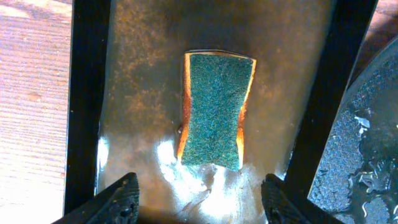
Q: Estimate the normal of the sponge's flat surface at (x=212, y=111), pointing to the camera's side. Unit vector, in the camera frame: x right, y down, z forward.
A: (-0.04, 0.23, -0.97)
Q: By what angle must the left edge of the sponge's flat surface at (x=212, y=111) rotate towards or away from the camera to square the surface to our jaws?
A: Turn it 2° towards the camera
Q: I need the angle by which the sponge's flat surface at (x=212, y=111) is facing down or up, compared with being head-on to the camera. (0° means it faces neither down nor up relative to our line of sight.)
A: 13° down
